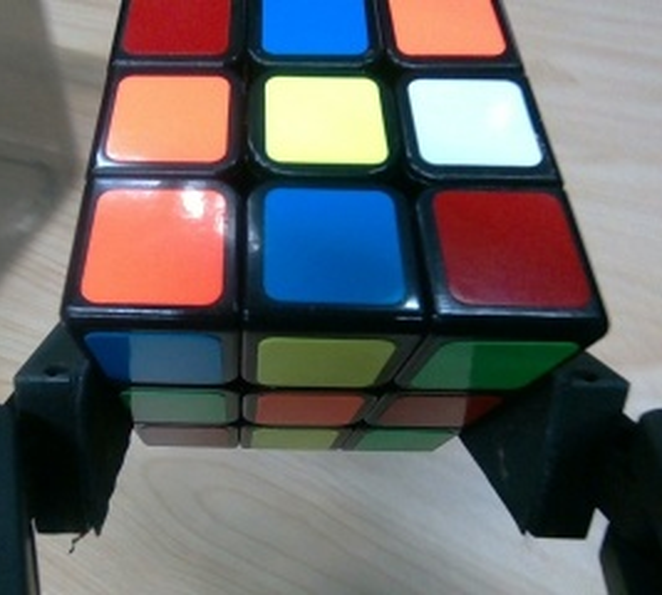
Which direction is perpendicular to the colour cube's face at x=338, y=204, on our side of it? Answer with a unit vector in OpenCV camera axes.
(0.14, -0.39, -0.91)
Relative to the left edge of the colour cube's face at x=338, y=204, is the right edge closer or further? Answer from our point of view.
Further
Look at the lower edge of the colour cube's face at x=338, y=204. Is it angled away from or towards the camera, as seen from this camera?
Towards
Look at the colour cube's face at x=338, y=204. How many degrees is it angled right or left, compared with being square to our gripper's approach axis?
Left by 2 degrees
